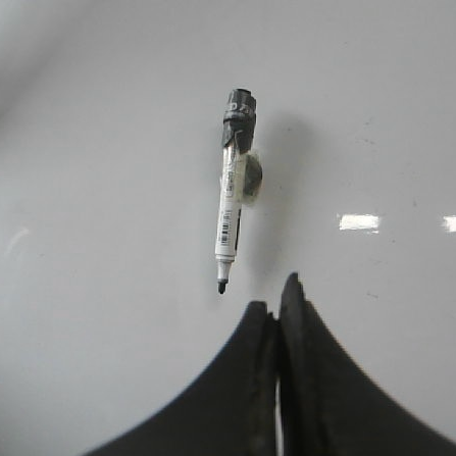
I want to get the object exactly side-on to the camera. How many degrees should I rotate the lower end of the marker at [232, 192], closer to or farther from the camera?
Turn it closer to the camera by 5 degrees
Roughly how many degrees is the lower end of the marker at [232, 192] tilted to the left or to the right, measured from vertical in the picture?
To the left by 6 degrees
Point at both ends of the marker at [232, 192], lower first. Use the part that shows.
[220, 293] and [243, 89]
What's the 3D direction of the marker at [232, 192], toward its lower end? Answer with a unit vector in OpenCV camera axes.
x=-0.11, y=0.98, z=0.16
